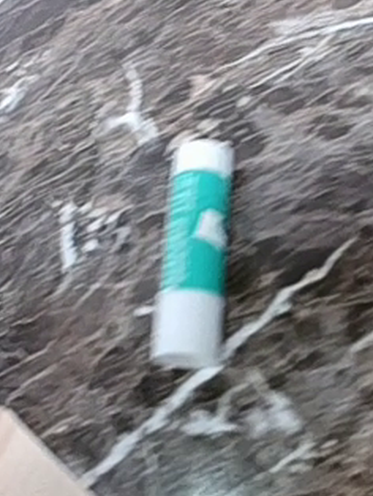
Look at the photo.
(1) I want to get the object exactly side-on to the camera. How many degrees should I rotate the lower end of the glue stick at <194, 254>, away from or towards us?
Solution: Turn it 25° away from us
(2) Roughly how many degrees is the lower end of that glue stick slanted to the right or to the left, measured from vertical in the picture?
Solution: 6° left
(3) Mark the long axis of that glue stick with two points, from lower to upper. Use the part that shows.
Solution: <183, 368> and <207, 140>
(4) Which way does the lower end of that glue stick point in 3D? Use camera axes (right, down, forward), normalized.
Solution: x=-0.10, y=0.91, z=-0.41
